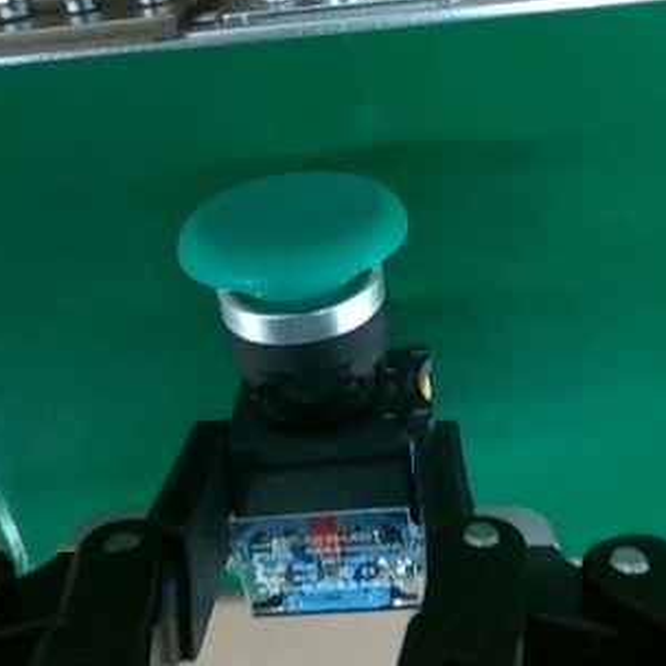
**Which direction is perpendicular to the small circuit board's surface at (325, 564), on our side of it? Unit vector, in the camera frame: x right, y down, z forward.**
x=-0.07, y=0.52, z=-0.85

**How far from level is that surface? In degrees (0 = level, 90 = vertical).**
4°

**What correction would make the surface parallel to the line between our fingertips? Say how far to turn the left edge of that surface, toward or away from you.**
turn it toward me by 2°

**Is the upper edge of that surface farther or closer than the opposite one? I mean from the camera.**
closer

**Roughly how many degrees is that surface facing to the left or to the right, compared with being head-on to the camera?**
left by 6°

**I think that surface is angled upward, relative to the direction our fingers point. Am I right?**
no

